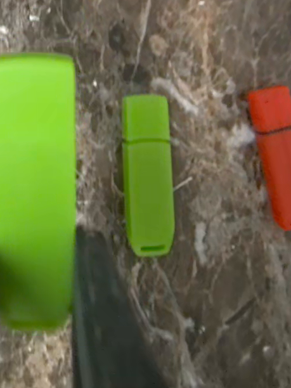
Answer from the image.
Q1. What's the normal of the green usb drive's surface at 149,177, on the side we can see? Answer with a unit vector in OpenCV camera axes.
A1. (0.31, 0.22, -0.93)

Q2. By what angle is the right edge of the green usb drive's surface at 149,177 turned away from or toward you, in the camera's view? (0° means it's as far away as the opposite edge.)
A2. Away by 19°

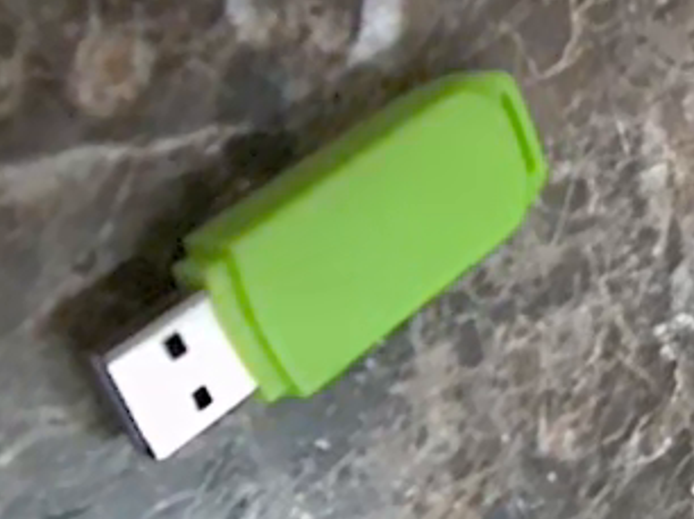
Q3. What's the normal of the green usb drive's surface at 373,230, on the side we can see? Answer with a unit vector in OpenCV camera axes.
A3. (0.59, 0.10, -0.80)

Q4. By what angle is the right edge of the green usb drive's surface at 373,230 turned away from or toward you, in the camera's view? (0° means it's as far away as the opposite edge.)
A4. Away by 37°

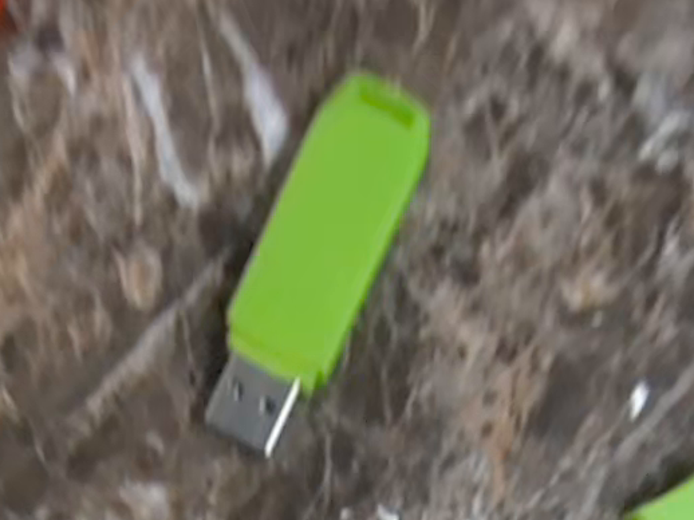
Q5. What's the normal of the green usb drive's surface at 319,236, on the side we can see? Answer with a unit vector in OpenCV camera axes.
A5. (0.03, -0.37, -0.93)

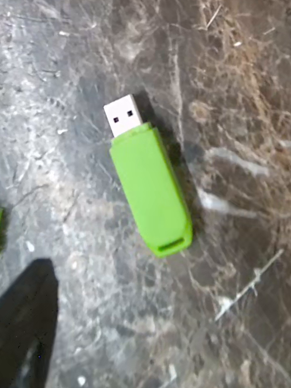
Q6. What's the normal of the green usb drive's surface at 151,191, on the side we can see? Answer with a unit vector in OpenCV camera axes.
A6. (-0.24, 0.25, -0.94)

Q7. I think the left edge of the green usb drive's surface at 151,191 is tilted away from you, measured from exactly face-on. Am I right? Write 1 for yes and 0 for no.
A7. 1

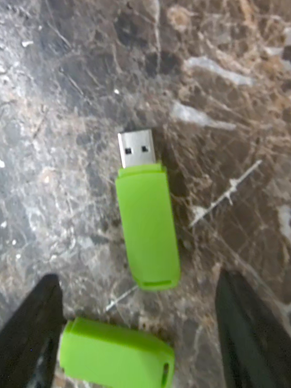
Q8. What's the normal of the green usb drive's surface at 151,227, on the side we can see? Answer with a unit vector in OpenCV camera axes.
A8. (-0.18, 0.36, -0.92)

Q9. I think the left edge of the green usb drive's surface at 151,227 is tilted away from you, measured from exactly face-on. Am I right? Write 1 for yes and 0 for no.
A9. 1

